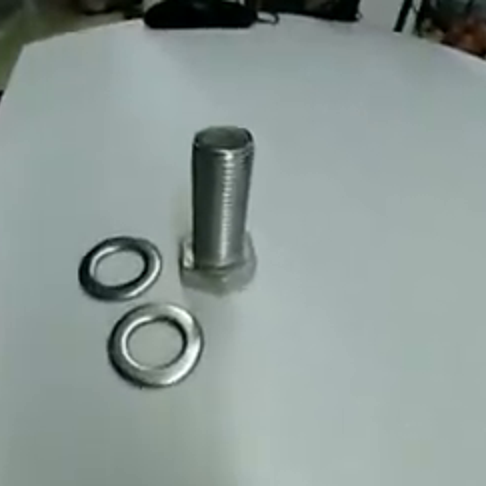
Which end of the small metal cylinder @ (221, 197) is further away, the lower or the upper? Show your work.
Ends: lower (218, 270); upper (224, 126)
Axis, upper to lower (right, down, forward): (-0.08, 0.71, 0.70)
Result: Lower
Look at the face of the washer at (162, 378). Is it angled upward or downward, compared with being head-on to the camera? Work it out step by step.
Normal (right, down, forward): (0.09, -0.68, -0.73)
Result: Up
